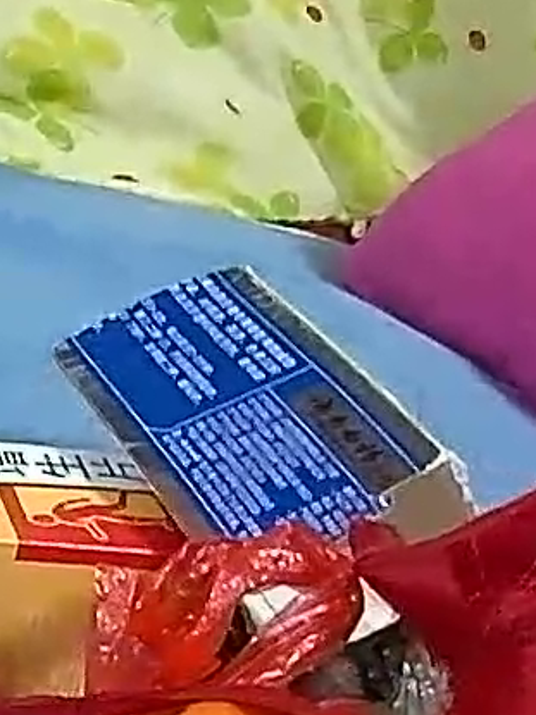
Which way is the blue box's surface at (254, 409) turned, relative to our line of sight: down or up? Up
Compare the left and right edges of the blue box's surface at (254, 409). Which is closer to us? The right edge
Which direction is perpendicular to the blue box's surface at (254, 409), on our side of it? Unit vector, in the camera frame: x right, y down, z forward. (-0.10, -0.76, -0.64)
